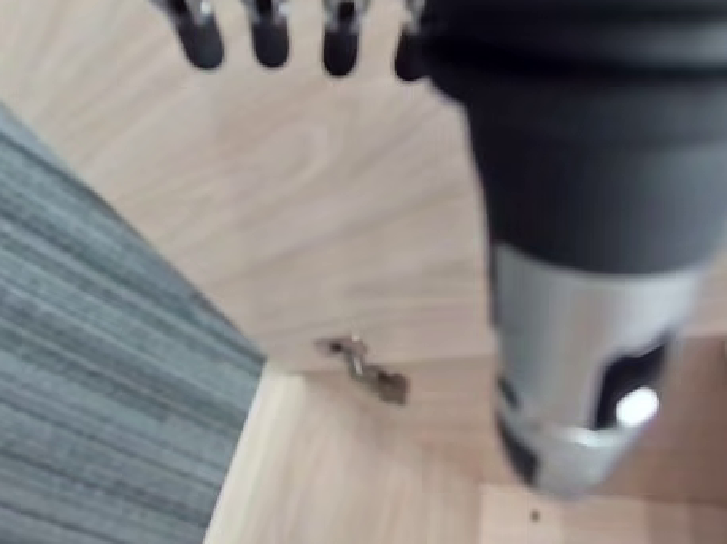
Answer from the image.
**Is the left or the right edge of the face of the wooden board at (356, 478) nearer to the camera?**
The left edge

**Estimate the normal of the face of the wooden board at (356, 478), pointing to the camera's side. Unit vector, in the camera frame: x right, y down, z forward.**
[0.68, -0.17, -0.71]

